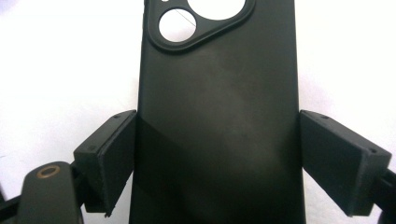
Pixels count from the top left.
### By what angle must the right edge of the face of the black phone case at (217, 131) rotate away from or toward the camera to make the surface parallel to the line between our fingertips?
turn it 2° toward the camera

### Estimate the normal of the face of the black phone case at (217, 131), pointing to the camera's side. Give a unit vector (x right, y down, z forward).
[0.04, -0.11, -0.99]

